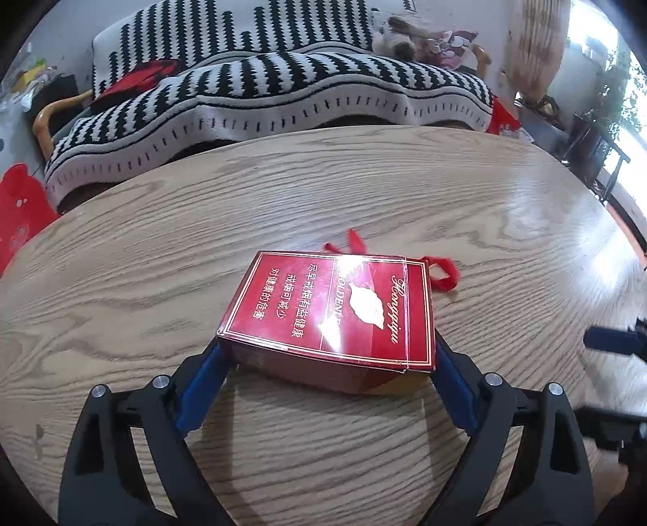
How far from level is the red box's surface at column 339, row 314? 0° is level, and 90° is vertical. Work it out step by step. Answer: Normal (right, down, forward): (-0.01, -0.68, -0.73)
Up: (0.02, -0.59, -0.80)
Result: 7°
